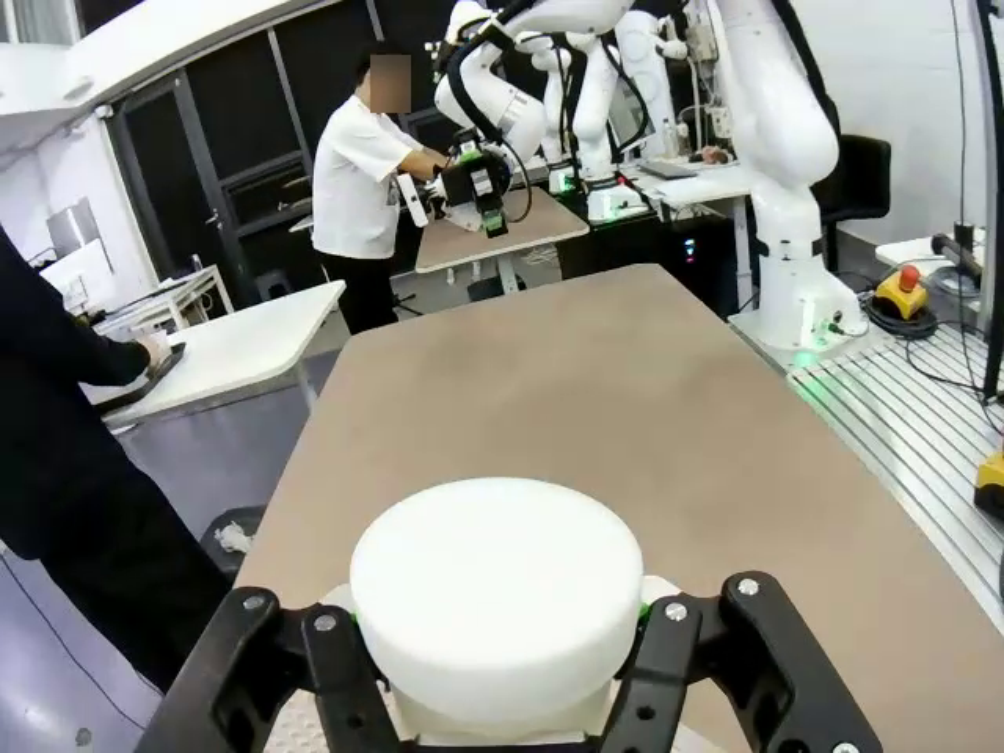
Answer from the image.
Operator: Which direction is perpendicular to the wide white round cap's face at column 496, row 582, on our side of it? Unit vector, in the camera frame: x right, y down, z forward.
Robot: (-0.09, -0.88, -0.46)
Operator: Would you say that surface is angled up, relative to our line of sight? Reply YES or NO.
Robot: YES
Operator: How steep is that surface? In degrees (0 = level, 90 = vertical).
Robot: 8 deg
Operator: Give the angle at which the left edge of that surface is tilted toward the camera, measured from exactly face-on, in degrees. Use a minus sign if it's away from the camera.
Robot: -8
